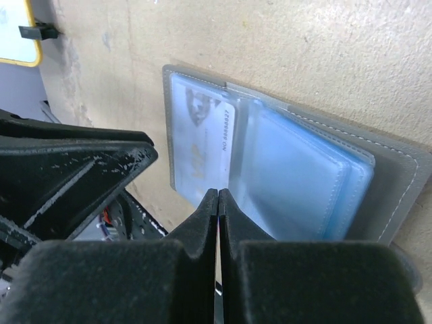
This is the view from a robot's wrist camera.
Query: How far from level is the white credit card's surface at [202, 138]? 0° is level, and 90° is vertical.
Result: 1 deg
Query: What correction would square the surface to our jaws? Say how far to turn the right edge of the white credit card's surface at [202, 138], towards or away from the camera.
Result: Turn it away from the camera by 48 deg
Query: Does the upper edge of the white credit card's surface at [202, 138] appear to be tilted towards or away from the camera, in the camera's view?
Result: Towards
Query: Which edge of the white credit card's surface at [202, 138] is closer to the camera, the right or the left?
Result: Right
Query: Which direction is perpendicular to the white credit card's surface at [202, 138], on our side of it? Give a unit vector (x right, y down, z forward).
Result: [-0.75, 0.31, -0.58]
